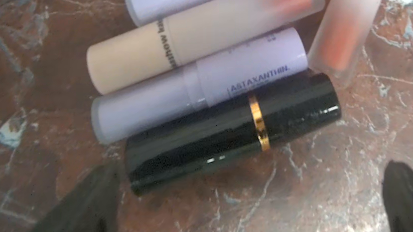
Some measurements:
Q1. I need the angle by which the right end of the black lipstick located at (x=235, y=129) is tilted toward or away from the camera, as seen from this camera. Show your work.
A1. Ends: right (x=335, y=91); left (x=125, y=171)
Axis, left to right (right, down, forward): (0.95, -0.30, -0.13)
Result: Toward the camera by 4 deg.

